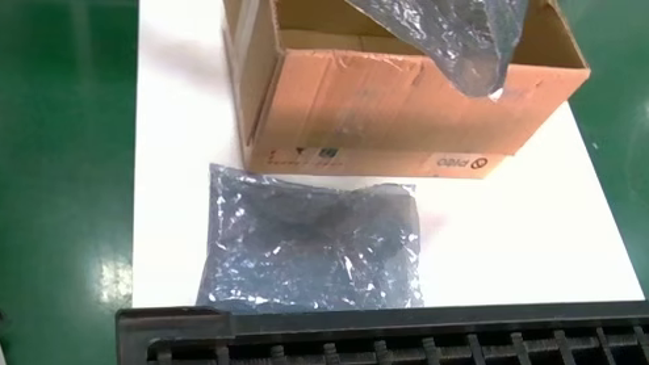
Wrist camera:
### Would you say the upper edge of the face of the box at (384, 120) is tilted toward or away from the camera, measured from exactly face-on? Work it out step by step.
Normal (right, down, forward): [0.18, 0.81, -0.56]
Result: Toward

